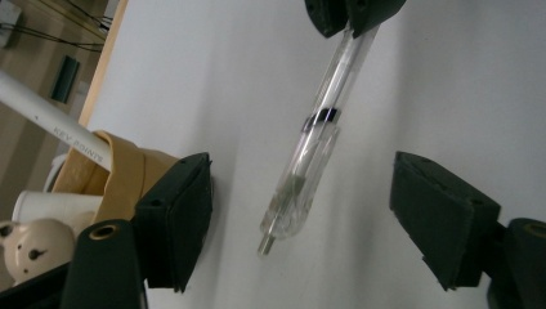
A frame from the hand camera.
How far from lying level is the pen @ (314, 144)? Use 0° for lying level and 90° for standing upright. 8 degrees
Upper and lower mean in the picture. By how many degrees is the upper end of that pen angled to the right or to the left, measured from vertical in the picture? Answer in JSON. {"direction": "right", "degrees": 22}
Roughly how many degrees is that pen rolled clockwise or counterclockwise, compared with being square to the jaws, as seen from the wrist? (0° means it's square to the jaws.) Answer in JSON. {"direction": "CW", "degrees": 21}
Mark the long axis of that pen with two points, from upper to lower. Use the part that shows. (363, 21) and (267, 258)
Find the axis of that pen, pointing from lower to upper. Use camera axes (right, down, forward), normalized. [0.36, -0.93, -0.09]
